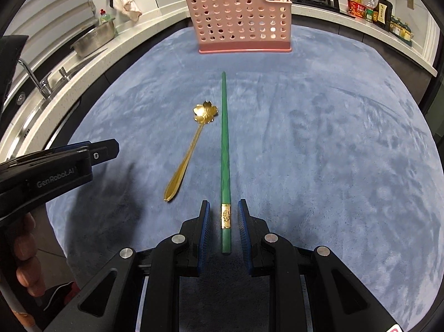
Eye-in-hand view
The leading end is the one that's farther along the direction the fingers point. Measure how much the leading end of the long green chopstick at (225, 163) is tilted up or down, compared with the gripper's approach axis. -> 44 degrees up
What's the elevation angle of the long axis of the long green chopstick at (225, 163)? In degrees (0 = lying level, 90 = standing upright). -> 1 degree
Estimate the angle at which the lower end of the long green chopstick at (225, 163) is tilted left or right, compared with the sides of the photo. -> 1 degree right
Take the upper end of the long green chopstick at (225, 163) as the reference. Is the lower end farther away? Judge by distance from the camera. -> nope
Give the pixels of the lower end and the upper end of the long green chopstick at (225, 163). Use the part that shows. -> (226, 254) and (223, 71)
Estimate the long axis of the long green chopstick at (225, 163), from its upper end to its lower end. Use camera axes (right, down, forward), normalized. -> x=0.00, y=0.86, z=-0.50
